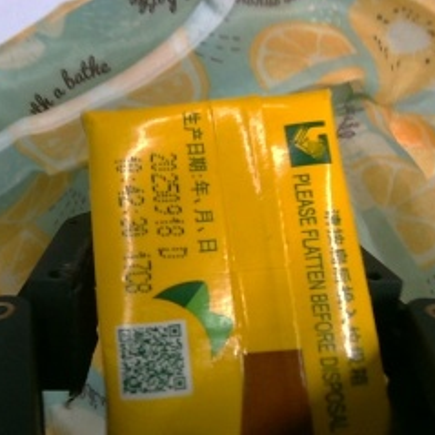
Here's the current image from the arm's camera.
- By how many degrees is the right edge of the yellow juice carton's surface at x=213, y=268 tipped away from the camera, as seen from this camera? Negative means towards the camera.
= 9
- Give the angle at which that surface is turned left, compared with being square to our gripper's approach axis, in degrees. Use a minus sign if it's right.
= -1
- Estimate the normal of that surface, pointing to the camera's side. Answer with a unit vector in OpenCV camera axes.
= (0.16, -0.10, -0.98)
